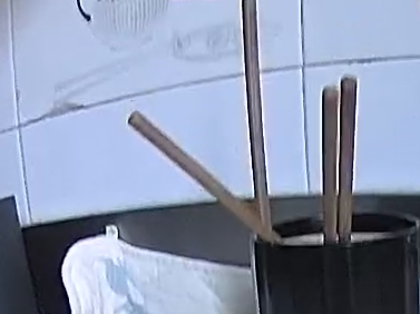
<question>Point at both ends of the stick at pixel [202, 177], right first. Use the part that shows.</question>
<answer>[275, 241] and [129, 114]</answer>
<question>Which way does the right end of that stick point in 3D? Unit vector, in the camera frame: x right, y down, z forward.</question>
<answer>x=0.67, y=0.63, z=0.40</answer>
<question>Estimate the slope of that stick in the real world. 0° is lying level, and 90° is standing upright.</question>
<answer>46 degrees</answer>
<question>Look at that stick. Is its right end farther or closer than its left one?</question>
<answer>farther</answer>
